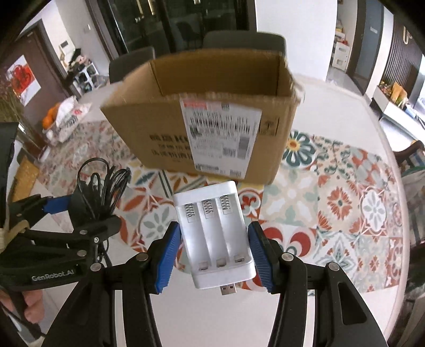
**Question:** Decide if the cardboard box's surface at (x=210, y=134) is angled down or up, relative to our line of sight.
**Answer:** down

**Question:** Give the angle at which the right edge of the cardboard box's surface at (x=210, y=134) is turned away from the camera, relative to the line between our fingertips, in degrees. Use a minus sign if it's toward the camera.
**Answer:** -14

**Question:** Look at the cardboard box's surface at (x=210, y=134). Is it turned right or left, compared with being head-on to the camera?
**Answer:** left

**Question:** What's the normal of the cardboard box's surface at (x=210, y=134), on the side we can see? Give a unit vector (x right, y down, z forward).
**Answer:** x=-0.24, y=0.85, z=-0.47

